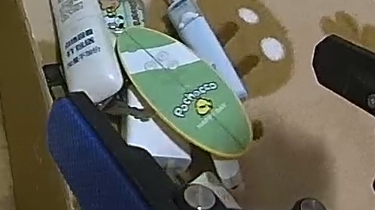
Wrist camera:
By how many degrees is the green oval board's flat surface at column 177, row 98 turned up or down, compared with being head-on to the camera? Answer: 34 degrees up.
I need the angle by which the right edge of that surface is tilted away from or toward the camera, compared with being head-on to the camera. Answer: 1 degree away.
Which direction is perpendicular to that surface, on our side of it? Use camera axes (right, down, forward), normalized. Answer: [0.03, -0.55, -0.83]
